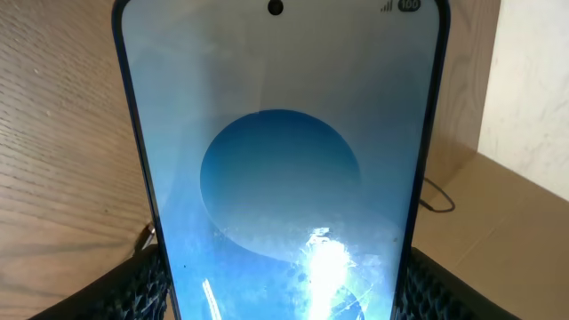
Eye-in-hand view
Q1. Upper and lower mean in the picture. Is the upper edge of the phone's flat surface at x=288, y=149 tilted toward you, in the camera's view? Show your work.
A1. Normal (right, down, forward): x=-0.03, y=0.34, z=-0.94
Result: yes

